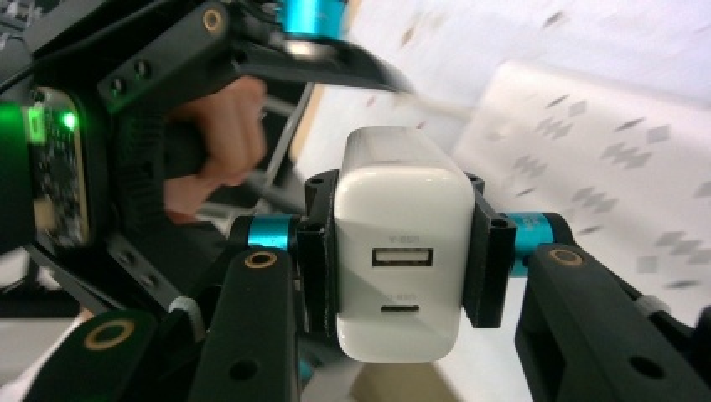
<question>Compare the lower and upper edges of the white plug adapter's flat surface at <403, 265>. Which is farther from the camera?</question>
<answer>Lower.</answer>
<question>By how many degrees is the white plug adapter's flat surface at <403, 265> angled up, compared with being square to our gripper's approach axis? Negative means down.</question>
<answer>-1</answer>
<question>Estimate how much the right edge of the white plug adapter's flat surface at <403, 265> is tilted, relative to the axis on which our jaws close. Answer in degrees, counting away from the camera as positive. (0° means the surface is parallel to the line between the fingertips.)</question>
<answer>1</answer>
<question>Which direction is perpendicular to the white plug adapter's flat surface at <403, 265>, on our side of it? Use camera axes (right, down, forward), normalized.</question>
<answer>[0.02, 0.33, -0.94]</answer>
